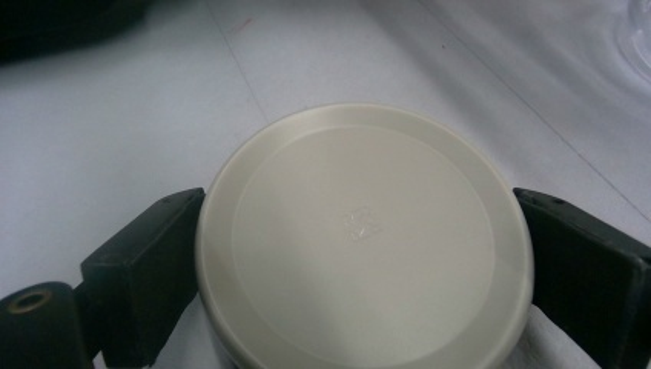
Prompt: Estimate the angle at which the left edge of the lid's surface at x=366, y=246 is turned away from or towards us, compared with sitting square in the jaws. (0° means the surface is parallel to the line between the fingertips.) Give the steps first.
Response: Normal (right, down, forward): (0.00, -0.53, -0.85)
Line between the fingertips: (1.00, 0.01, 0.01)
Result: 1 deg away from us

